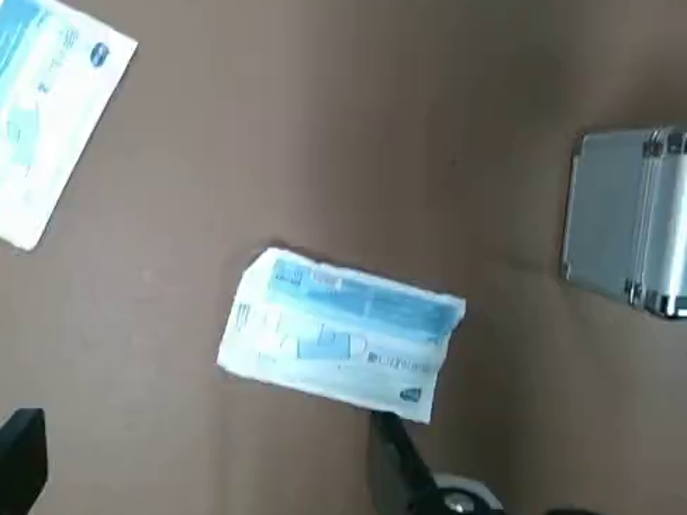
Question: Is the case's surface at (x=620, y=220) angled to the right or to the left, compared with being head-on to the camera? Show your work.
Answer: Normal (right, down, forward): [-0.98, -0.03, -0.18]
Result: Left

